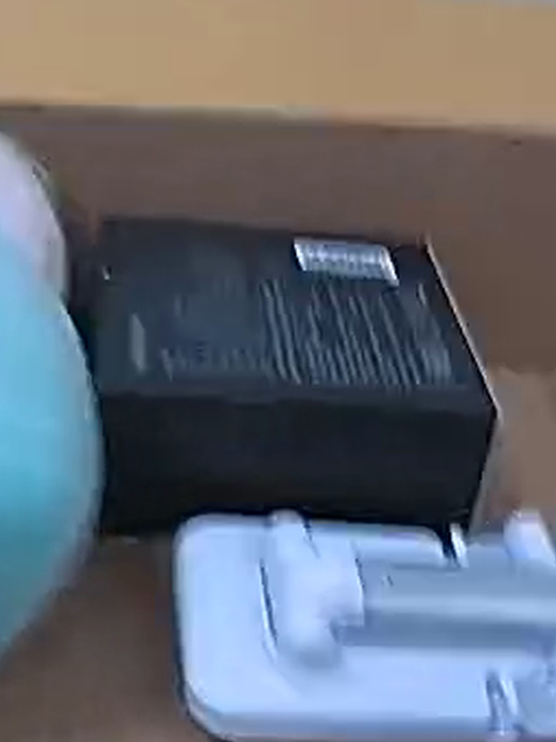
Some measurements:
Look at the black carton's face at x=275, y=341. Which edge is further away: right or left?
right
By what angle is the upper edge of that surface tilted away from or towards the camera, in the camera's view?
away by 61 degrees
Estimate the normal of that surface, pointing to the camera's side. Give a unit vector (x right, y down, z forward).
(0.13, -0.85, -0.51)
